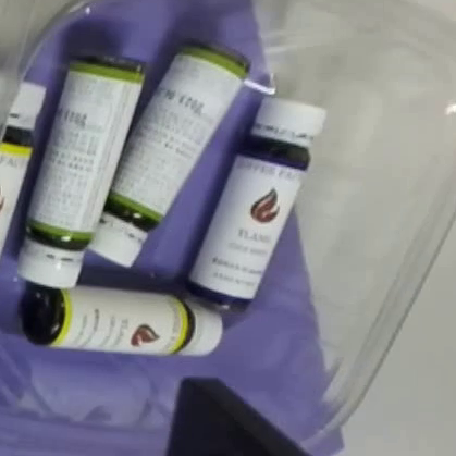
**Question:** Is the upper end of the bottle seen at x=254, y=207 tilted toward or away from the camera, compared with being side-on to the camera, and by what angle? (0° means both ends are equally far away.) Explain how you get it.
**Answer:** Ends: upper x=294, y=101; lower x=218, y=306
Axis, lower to upper (right, down, forward): [0.29, -0.95, -0.08]
Result: 3° toward.

